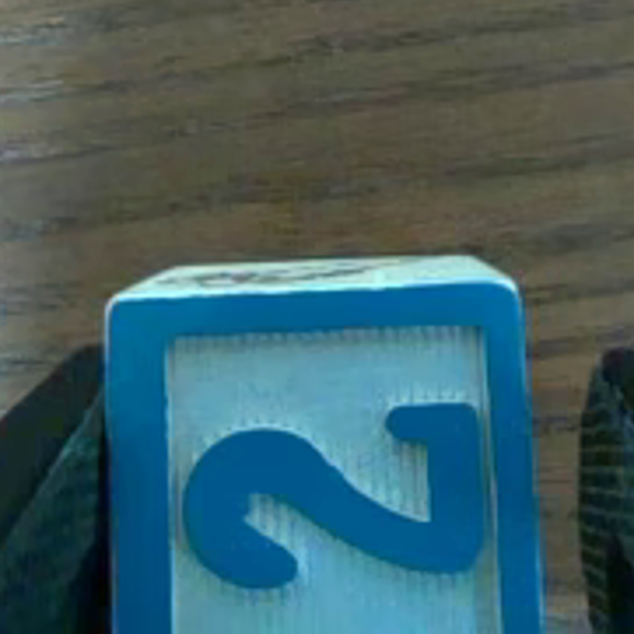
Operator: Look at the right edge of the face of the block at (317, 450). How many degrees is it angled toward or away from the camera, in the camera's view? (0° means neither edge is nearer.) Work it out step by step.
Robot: Normal (right, down, forward): x=-0.04, y=0.14, z=-0.99
Result: Toward by 2 degrees
